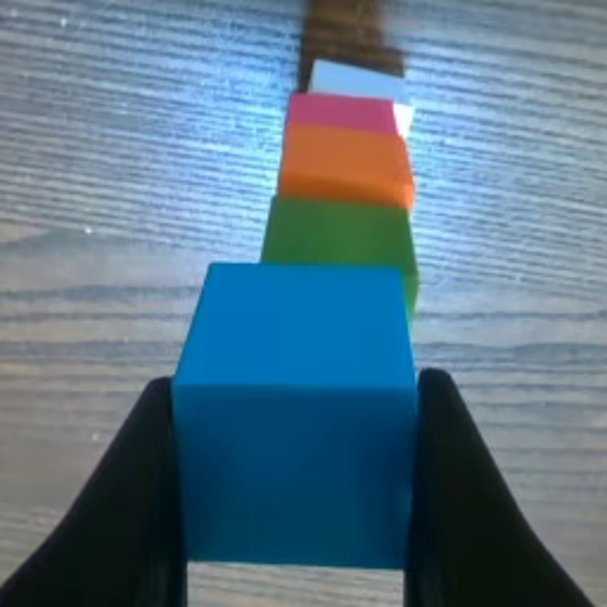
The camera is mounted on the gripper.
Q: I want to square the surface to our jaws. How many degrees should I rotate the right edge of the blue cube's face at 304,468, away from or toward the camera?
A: Turn it away from the camera by 2°
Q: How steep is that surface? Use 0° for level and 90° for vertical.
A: 9°
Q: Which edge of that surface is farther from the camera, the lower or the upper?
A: Lower
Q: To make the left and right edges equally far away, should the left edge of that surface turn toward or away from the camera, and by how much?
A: Turn it toward the camera by 1°
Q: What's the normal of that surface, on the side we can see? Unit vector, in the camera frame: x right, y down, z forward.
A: (-0.02, 0.39, -0.92)
